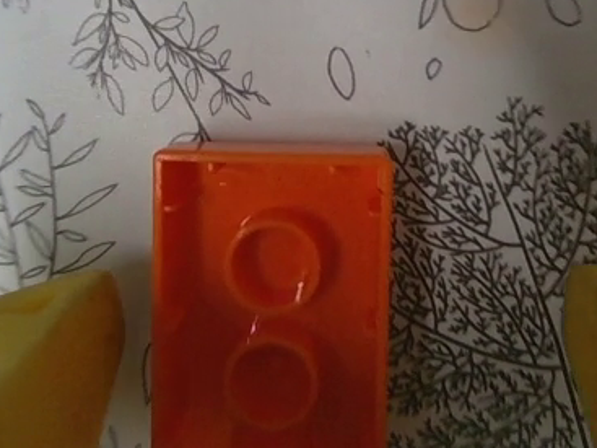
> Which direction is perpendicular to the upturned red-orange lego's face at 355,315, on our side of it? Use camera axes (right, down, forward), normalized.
x=-0.12, y=0.26, z=-0.96
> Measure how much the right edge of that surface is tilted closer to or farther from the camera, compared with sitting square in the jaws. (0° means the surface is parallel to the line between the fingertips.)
4° closer
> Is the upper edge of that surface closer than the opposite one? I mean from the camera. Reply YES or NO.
YES
